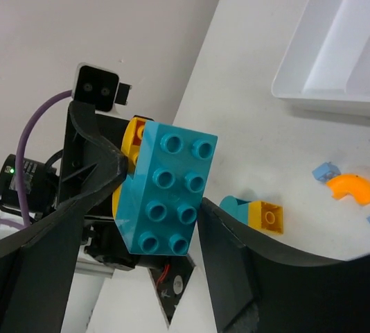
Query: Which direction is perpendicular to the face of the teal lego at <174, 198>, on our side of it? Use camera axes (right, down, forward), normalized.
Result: (0.30, 0.21, -0.93)
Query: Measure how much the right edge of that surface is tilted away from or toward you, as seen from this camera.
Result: Away from me by 16 degrees.
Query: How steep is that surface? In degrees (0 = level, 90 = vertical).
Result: 86 degrees.
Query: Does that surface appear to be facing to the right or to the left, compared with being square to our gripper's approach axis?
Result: To the right.
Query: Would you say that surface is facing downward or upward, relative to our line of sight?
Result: Downward.
